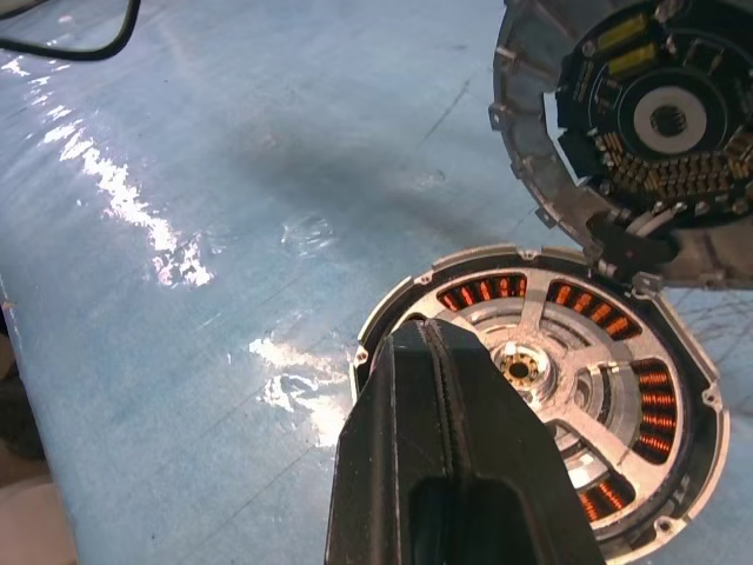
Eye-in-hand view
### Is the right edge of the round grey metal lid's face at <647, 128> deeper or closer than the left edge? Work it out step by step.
Normal (right, down, forward): (-0.70, 0.61, -0.38)
Result: closer

